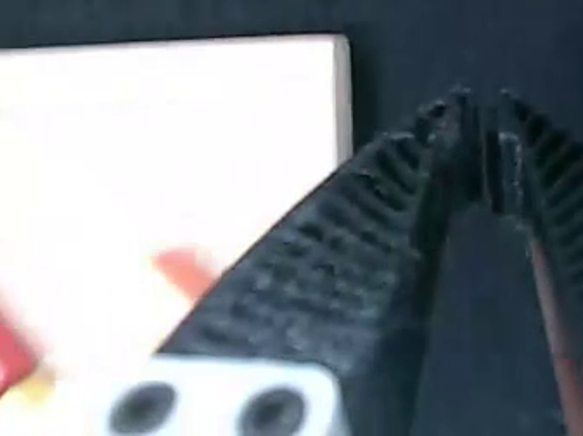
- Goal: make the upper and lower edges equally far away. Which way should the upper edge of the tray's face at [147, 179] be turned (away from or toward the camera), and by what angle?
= Turn it 6° away from the camera.
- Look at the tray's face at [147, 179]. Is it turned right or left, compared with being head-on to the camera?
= Left.
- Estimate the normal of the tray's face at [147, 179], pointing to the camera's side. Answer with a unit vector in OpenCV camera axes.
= x=-0.41, y=0.14, z=-0.90
